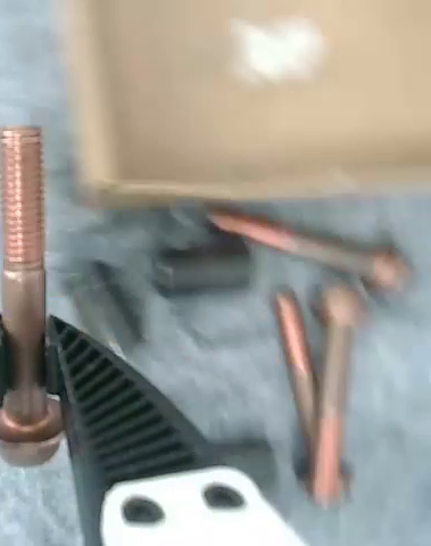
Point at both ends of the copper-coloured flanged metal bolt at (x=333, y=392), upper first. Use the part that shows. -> (x=343, y=286) and (x=323, y=505)
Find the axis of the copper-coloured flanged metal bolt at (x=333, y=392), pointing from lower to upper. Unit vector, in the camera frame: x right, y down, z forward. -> [0.08, -1.00, 0.02]
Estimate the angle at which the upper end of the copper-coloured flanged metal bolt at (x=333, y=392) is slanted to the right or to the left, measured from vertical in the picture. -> 5° right.
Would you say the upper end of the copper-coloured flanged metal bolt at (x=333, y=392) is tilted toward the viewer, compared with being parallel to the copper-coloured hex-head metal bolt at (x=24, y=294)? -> Nope.
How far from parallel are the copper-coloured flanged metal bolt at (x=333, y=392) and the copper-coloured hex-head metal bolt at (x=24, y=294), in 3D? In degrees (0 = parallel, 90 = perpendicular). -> 13°.
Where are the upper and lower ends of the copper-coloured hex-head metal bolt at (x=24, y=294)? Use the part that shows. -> (x=18, y=126) and (x=30, y=465)
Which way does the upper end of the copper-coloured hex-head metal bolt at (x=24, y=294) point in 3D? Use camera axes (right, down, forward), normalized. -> [0.04, -0.98, -0.20]
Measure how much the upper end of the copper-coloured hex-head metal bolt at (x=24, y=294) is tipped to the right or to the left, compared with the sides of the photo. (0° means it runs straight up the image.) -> 2° left.
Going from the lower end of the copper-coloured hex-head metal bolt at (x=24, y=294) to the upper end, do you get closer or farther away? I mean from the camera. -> Closer.
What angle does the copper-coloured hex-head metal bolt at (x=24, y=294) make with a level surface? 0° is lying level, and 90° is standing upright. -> 11°.
